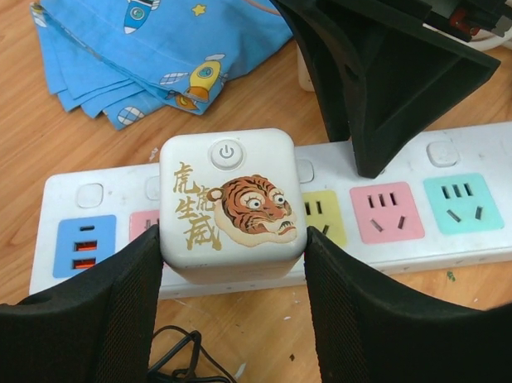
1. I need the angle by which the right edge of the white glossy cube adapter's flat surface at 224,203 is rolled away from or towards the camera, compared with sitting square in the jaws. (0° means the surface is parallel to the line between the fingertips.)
away by 1 deg
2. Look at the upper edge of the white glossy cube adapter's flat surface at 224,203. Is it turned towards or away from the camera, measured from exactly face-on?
away
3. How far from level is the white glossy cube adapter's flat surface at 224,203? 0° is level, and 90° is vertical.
6 deg
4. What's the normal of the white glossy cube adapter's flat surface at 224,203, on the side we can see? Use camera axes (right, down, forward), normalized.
(0.07, -0.38, -0.92)
